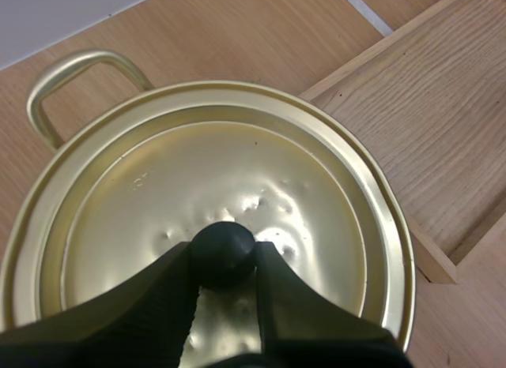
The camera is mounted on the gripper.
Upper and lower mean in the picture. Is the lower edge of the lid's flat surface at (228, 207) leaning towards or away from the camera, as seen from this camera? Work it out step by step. Normal (right, down, forward): x=0.08, y=-0.22, z=-0.97
Result: Towards the camera.
